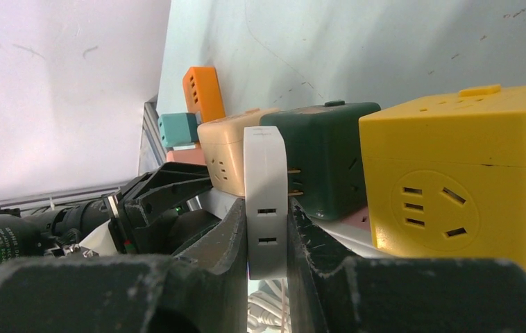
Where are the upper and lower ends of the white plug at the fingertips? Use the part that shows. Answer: (265, 126) and (266, 279)
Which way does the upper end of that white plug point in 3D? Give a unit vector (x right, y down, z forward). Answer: (-0.01, -0.99, -0.14)
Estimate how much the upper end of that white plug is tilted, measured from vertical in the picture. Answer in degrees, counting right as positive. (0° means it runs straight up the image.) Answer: 0
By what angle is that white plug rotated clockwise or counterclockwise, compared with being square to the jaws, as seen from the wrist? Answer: 1° counterclockwise.
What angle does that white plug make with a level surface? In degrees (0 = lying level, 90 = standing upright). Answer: 2°.
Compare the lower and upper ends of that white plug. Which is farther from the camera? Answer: The lower end.
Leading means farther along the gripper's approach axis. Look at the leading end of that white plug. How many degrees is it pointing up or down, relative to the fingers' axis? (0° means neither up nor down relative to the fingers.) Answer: 47° up.
